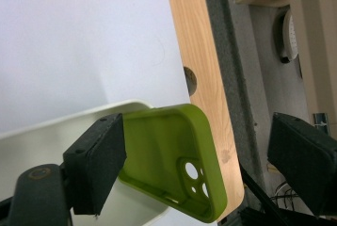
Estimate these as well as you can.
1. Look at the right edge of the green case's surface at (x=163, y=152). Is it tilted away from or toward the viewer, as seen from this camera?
toward the viewer
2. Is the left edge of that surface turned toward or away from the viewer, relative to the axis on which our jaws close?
away from the viewer
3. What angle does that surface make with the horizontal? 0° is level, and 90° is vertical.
86°
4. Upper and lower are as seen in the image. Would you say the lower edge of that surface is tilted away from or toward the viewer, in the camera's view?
away from the viewer
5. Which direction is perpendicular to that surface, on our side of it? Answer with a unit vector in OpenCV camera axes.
(-0.76, 0.29, -0.59)
